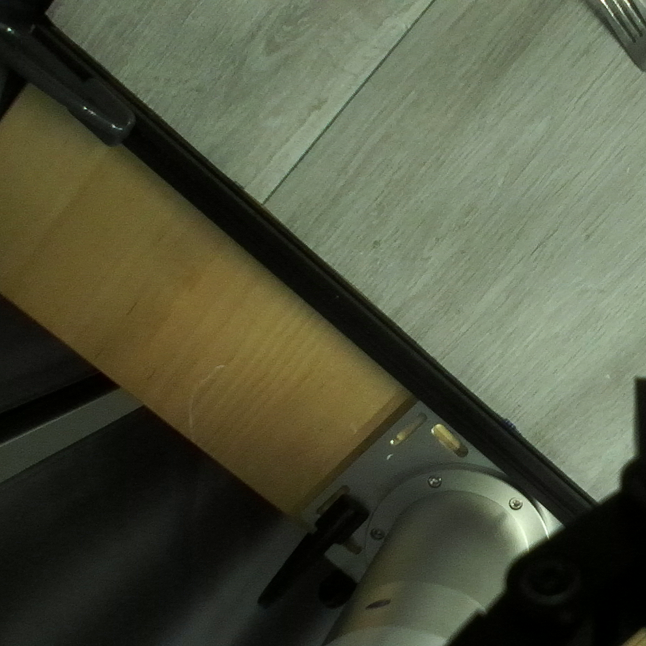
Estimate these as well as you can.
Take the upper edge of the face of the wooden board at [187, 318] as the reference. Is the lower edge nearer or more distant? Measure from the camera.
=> more distant
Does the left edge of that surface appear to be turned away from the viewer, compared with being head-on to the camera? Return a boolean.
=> true
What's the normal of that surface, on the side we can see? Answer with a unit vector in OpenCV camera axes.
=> x=-0.37, y=0.21, z=-0.90
